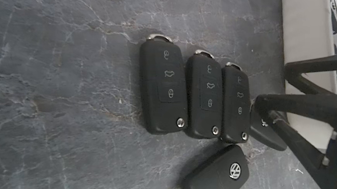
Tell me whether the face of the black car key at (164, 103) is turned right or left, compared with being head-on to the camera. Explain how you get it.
Normal (right, down, forward): x=0.52, y=-0.14, z=-0.84
Result: Right.
